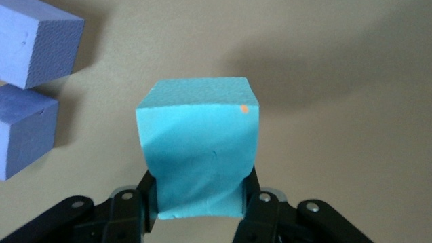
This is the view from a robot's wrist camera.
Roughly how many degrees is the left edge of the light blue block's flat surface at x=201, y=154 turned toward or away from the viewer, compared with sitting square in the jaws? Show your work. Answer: Normal (right, down, forward): x=0.01, y=0.44, z=-0.90
Line between the fingertips: x=1.00, y=-0.02, z=-0.02
Result: 1° toward the viewer
